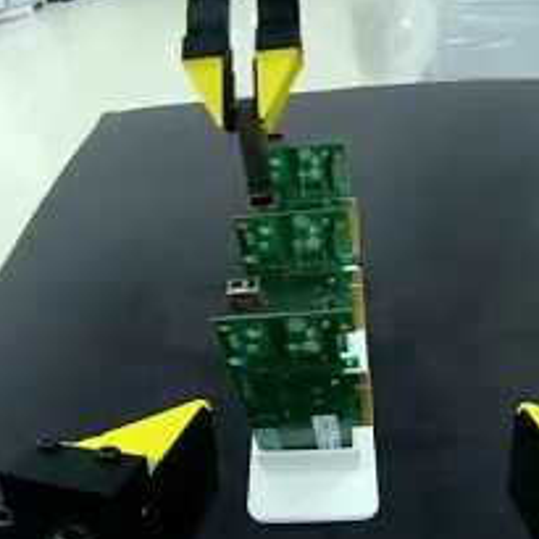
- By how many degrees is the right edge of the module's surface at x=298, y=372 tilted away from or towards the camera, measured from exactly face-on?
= 0°.
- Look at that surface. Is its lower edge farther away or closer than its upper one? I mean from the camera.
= Farther away.
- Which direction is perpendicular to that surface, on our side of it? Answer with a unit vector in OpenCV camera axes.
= (-0.05, 0.64, -0.77)
